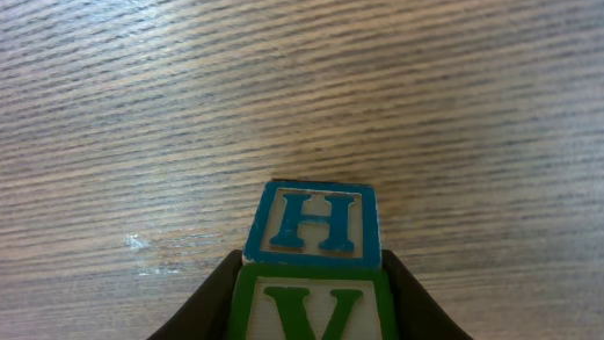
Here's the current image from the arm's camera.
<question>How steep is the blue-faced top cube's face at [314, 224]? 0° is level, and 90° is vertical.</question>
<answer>88°</answer>
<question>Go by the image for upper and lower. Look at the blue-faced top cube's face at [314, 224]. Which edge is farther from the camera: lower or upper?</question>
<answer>upper</answer>
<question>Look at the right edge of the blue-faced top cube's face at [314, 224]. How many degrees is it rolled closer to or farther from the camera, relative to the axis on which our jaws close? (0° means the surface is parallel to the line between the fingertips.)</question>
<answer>0°</answer>
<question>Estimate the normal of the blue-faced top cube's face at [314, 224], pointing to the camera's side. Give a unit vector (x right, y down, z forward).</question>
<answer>x=-0.01, y=-0.85, z=-0.52</answer>
